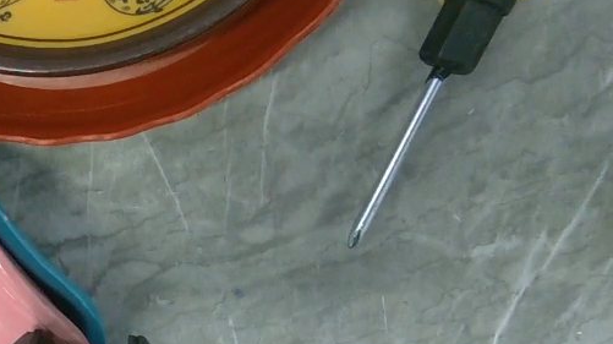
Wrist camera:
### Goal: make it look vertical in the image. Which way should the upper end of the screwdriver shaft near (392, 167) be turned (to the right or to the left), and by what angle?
Turn it left by 28°.

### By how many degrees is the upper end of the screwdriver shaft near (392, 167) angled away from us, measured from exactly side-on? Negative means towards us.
-3

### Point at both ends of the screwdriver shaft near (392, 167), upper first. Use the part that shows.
(440, 76) and (350, 247)

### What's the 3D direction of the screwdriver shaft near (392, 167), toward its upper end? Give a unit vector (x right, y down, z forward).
[0.38, -0.92, -0.10]

